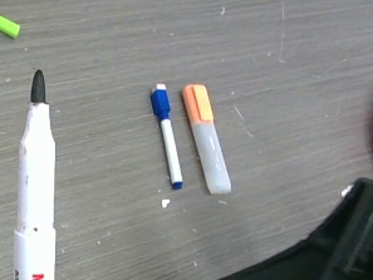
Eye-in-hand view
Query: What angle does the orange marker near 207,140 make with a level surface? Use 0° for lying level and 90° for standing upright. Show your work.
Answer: Ends: lower 220,195; upper 193,83
Axis, upper to lower (right, down, forward): [0.23, 0.89, -0.39]
Up: [0.52, -0.48, -0.71]
Result: 2°
